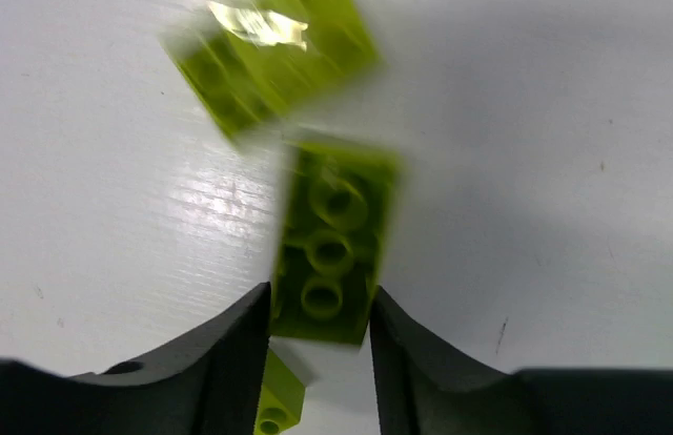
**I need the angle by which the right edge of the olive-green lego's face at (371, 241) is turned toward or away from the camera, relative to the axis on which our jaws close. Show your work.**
Normal (right, down, forward): (0.03, 0.28, -0.96)
Line between the fingertips: (1.00, 0.01, 0.00)
Result: 2° away.

